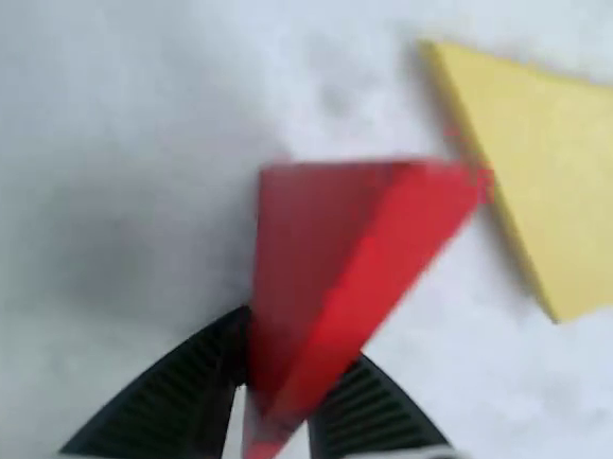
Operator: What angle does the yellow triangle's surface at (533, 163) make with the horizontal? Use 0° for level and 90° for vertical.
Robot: 7°
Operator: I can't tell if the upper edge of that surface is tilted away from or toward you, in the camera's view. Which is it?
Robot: toward
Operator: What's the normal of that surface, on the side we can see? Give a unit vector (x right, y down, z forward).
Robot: x=0.04, y=0.37, z=-0.93
